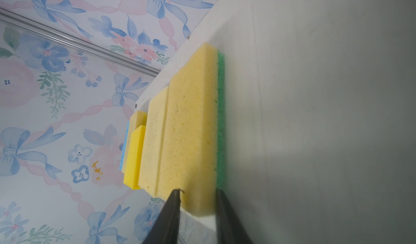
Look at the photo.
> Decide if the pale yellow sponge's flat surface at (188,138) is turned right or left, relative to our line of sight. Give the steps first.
Normal (right, down, forward): (-0.77, -0.16, -0.61)
Result: left
